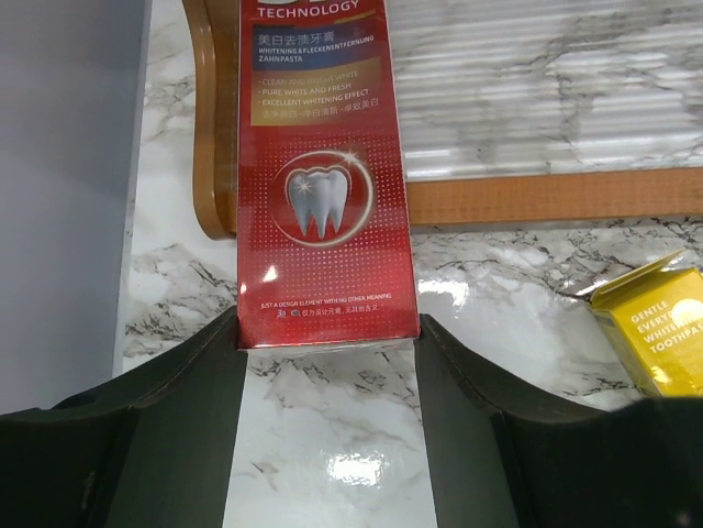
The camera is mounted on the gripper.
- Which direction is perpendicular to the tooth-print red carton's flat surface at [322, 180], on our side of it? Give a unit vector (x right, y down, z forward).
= x=0.00, y=-0.25, z=-0.97
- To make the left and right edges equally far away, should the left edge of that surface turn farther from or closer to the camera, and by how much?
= Turn it closer to the camera by 4°
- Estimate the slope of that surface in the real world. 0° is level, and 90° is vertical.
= 13°
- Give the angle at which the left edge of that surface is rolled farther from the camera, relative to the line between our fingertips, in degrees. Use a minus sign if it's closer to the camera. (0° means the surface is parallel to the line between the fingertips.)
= 0
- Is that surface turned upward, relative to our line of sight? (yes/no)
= Yes
